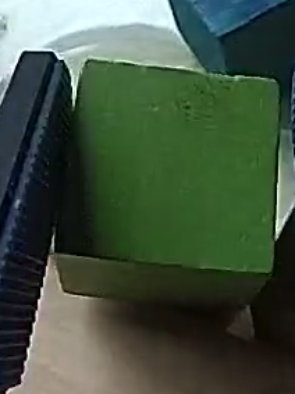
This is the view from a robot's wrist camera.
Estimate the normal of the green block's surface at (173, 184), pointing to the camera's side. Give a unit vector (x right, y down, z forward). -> (-0.07, -0.10, -0.99)
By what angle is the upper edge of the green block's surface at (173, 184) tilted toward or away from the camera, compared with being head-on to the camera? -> Away by 6°
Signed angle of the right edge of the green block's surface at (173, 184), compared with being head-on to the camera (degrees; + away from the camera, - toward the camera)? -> -3
